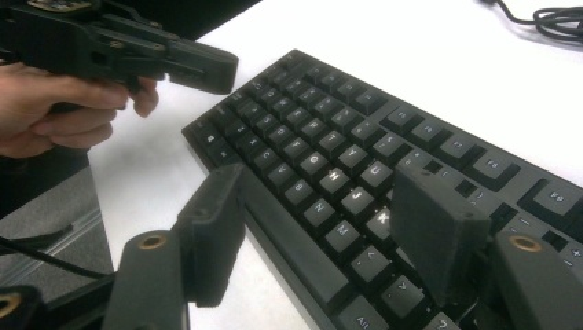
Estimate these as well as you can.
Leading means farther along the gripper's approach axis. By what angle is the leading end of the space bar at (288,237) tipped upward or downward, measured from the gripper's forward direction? Upward by 20°
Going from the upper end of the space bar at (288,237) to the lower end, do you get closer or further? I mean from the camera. Closer
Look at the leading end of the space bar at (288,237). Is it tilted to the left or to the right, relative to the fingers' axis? To the left
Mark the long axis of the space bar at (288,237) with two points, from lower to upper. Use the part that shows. (342,301) and (239,179)
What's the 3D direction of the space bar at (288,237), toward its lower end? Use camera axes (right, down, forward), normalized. (0.57, 0.51, -0.65)
